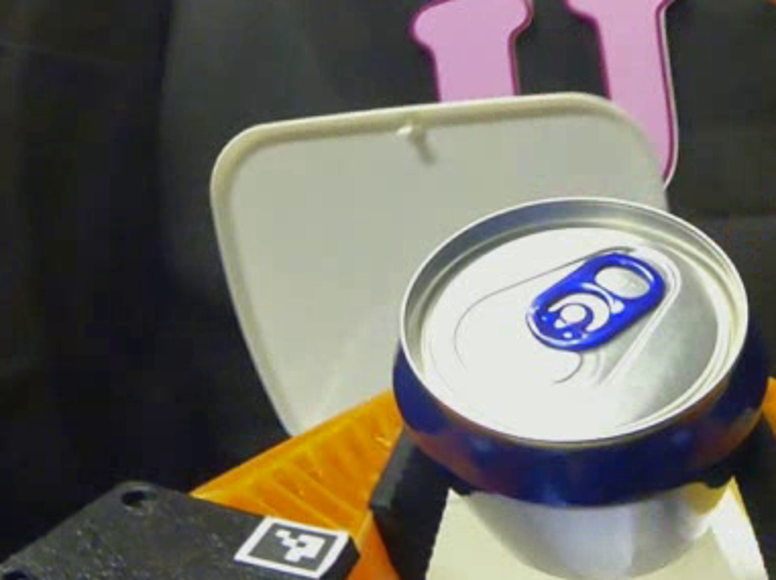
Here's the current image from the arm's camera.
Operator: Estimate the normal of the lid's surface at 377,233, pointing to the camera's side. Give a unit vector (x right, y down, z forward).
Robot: [-0.30, 0.38, -0.87]
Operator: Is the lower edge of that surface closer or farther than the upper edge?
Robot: Farther
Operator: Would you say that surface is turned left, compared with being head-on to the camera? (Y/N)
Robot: Y
